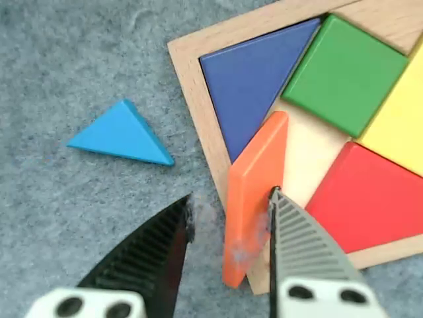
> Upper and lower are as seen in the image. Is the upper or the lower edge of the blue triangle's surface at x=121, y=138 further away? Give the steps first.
Normal (right, down, forward): x=-0.06, y=0.21, z=-0.98
Result: lower
